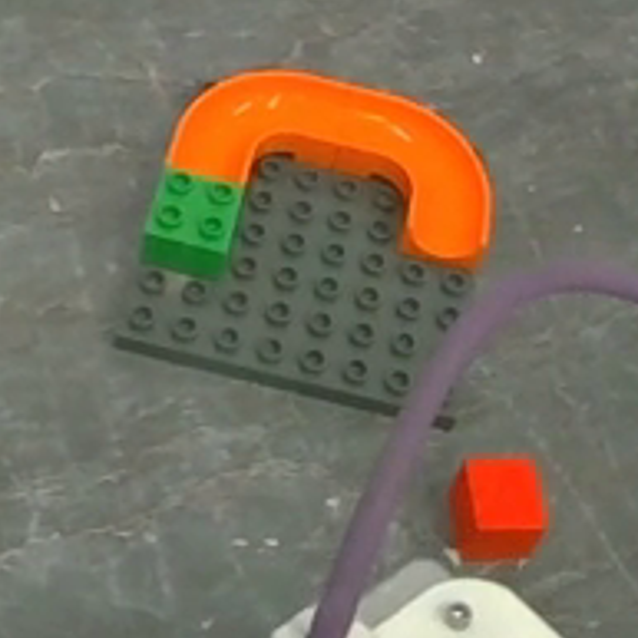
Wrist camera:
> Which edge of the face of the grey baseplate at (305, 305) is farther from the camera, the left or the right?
Right.
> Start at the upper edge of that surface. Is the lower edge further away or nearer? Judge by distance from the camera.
Nearer.
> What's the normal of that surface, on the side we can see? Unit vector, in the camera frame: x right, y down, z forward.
x=0.19, y=-0.48, z=-0.86
